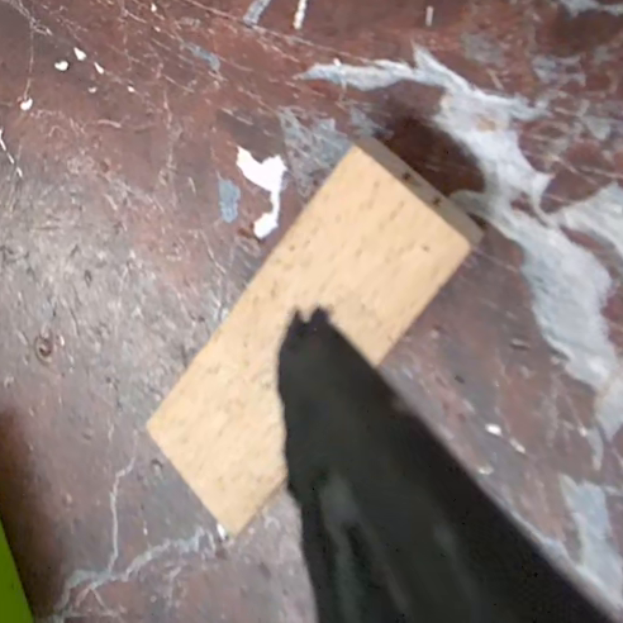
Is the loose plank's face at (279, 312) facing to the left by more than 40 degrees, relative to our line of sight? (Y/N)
N
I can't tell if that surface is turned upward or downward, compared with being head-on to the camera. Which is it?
down
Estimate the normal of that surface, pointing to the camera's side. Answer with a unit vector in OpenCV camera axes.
(-0.30, 0.26, -0.92)
